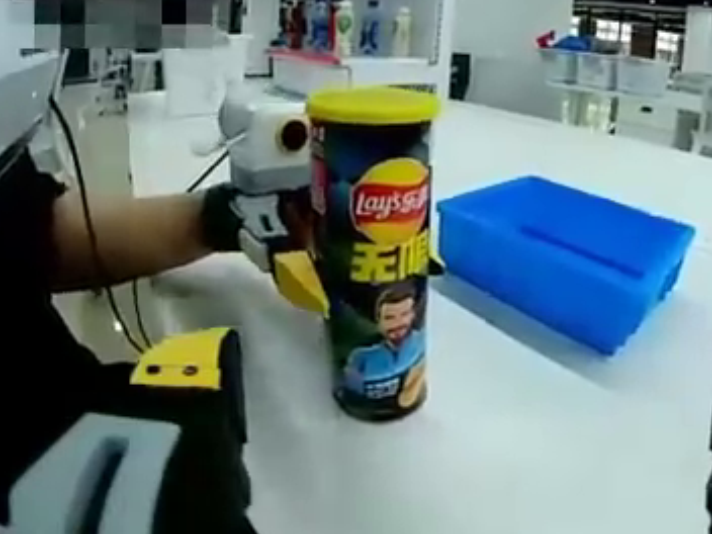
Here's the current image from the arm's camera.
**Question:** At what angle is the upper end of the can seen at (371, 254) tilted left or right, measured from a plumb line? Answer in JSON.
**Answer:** {"direction": "right", "degrees": 1}

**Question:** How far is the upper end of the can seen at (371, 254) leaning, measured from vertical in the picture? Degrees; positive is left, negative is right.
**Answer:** 1

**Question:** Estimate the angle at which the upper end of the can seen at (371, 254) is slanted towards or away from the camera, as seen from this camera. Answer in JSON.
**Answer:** {"direction": "towards", "degrees": 34}

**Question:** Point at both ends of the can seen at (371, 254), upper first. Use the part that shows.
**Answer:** (372, 87) and (380, 420)

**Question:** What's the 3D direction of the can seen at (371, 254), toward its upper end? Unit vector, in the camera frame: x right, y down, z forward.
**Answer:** x=-0.02, y=-0.86, z=-0.50

